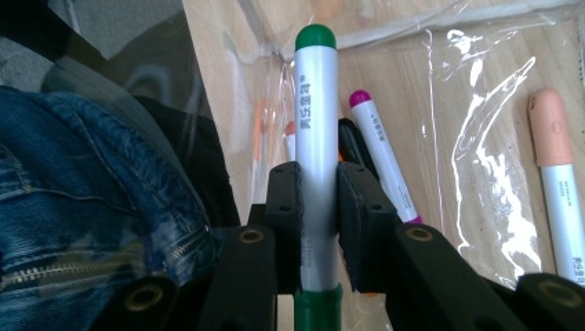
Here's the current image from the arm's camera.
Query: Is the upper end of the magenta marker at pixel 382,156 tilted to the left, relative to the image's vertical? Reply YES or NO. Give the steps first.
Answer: Ends: upper 356,90; lower 410,225
Result: YES
